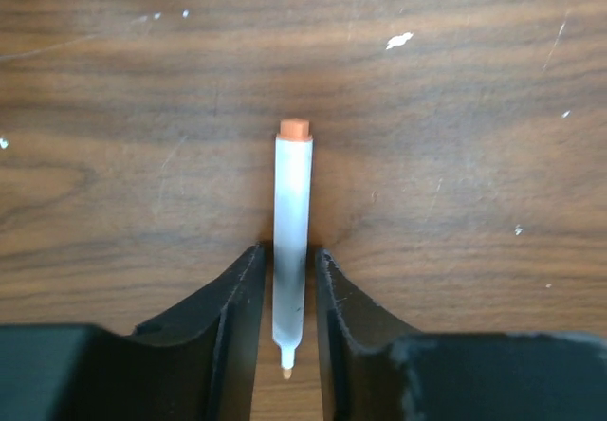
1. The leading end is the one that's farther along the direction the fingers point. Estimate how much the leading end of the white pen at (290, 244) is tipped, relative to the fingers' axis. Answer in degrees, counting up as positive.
60
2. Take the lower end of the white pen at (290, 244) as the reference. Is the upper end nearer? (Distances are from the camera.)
Yes
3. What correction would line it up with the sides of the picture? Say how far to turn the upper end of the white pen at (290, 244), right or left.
Turn it left by 2°
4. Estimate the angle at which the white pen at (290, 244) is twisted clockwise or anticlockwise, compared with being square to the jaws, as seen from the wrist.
Clockwise by 2°
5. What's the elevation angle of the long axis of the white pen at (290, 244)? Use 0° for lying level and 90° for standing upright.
1°
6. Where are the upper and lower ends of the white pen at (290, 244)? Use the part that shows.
(293, 119) and (286, 378)
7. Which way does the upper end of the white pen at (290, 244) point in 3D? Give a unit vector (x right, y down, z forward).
(0.04, -0.94, -0.35)
